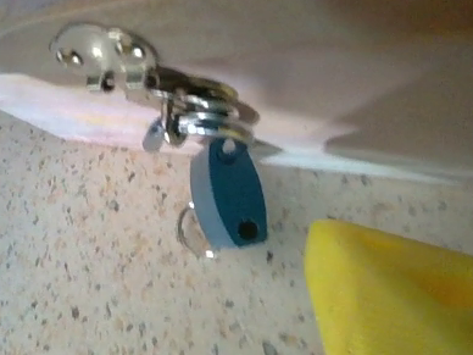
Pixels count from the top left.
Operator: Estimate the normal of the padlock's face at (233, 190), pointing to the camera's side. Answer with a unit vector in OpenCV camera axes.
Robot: [0.57, -0.19, -0.80]
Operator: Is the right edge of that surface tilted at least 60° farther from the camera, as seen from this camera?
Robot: no
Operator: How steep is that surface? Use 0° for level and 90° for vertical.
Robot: 66°
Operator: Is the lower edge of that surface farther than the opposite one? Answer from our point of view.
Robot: no
